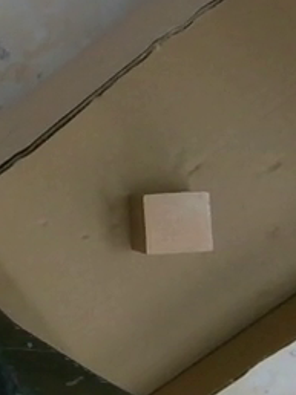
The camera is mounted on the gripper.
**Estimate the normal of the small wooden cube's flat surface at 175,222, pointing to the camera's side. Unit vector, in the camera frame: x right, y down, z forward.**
(0.23, 0.01, -0.97)

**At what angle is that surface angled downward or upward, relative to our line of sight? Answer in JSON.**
{"direction": "down", "degrees": 3}

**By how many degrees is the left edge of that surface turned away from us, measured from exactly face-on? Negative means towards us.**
-15

